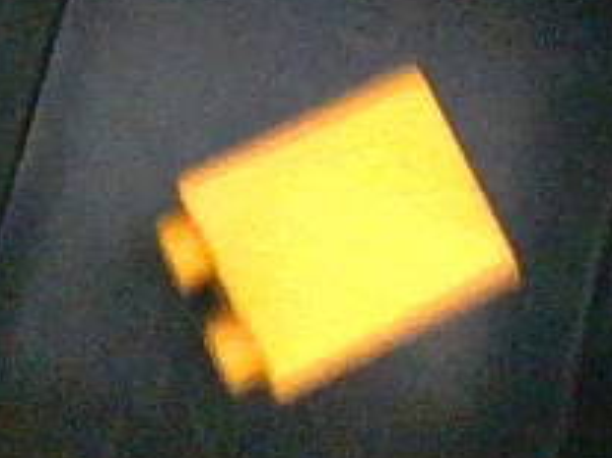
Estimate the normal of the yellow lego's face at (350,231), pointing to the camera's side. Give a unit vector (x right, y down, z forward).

[0.09, -0.07, -0.99]

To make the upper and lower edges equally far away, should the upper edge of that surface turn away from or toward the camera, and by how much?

turn it toward the camera by 4°

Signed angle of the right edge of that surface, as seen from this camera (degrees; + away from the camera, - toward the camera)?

7

